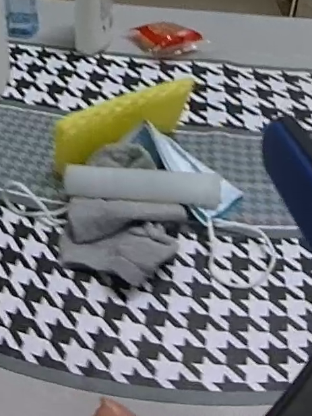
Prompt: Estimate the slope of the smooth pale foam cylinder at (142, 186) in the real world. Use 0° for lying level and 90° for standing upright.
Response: 1 degree

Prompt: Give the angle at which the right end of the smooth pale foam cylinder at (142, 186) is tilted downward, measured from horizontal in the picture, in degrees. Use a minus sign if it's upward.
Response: 5

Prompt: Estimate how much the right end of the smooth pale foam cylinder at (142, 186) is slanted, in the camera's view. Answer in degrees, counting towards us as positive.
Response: 0

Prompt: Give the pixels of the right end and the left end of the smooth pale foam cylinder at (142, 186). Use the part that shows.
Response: (221, 190) and (64, 176)

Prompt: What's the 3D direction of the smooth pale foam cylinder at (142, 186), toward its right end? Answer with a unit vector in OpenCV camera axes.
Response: [0.99, 0.10, 0.03]

